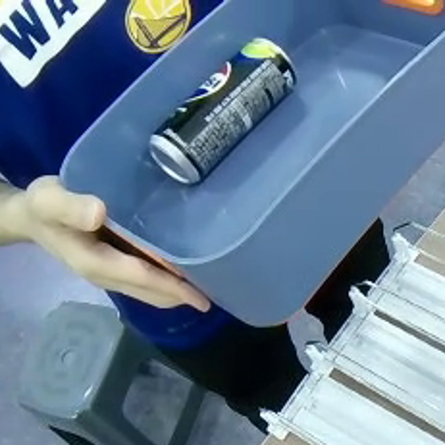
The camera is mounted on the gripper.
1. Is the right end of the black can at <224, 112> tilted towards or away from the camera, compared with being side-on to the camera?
Away
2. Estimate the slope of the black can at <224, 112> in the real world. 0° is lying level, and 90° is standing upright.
1 degree
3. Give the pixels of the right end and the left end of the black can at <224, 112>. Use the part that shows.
<286, 55> and <165, 171>
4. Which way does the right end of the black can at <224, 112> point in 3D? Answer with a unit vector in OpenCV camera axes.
[0.65, -0.73, 0.24]
